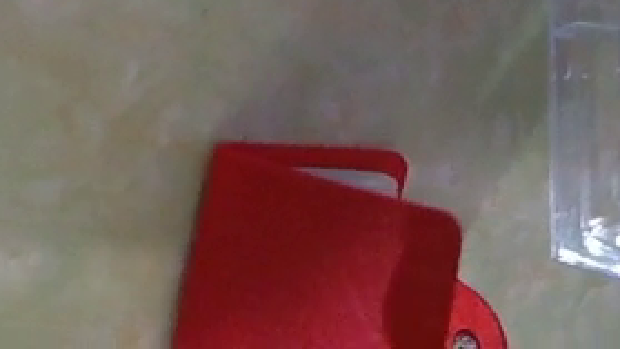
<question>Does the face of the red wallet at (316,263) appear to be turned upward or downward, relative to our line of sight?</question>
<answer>Down</answer>
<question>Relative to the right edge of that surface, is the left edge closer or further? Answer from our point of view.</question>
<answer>Further</answer>
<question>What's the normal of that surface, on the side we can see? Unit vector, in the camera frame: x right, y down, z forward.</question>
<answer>(-0.28, 0.13, -0.95)</answer>
